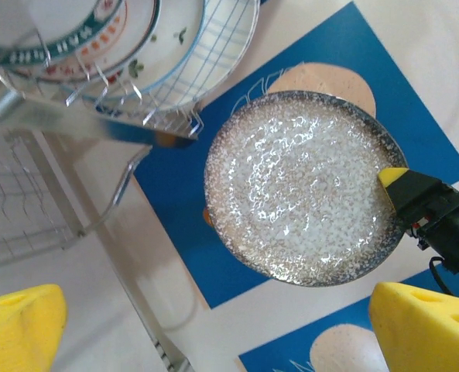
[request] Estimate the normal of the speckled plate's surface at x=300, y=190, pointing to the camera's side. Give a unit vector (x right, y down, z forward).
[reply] (-0.03, -0.30, -0.95)
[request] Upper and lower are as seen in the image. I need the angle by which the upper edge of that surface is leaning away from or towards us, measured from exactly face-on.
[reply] away from us by 17 degrees
